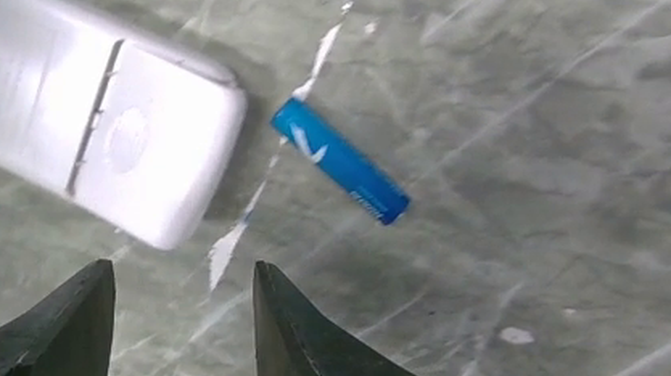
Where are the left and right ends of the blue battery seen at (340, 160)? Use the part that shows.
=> (281, 108) and (400, 214)
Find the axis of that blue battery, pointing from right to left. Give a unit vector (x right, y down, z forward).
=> x=-0.73, y=-0.66, z=-0.16
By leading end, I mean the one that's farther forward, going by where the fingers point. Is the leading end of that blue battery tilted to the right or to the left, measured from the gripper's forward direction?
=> Left.
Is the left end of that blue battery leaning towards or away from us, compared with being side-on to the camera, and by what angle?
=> Towards by 8°.
